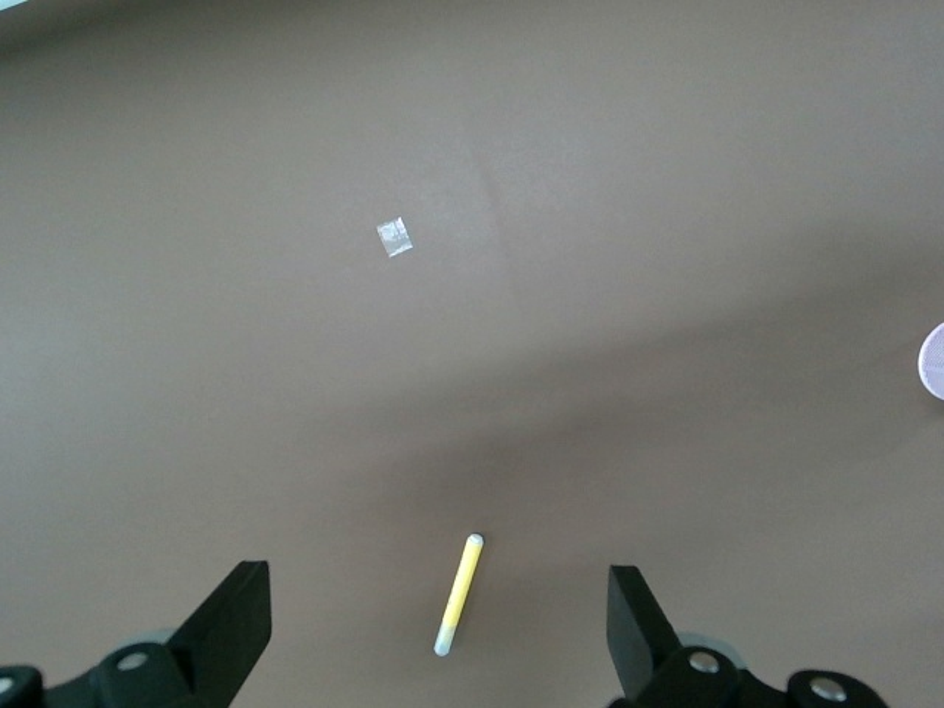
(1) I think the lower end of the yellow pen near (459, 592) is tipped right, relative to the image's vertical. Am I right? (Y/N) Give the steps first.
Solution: Ends: lower (438, 655); upper (477, 534)
Result: N
